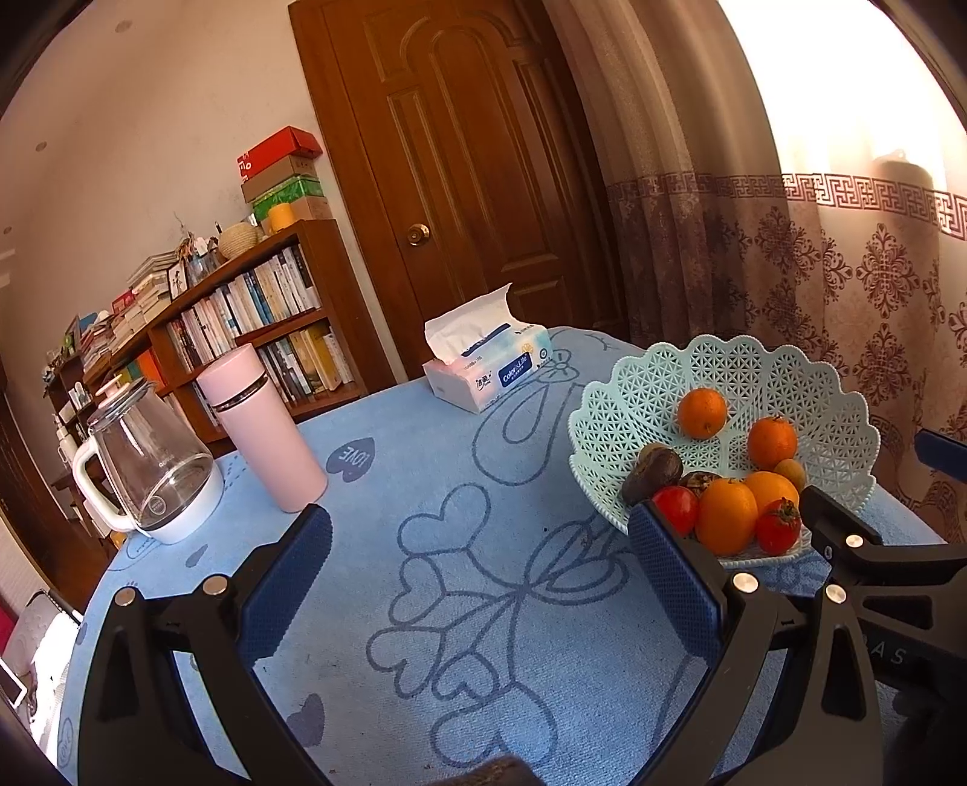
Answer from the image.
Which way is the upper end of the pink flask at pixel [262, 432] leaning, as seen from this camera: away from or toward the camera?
Toward the camera.
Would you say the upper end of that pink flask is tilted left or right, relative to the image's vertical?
Left.
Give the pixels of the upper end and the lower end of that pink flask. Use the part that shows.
[222, 356] and [310, 505]
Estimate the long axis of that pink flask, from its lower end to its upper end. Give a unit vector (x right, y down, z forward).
[-0.26, -0.85, -0.46]
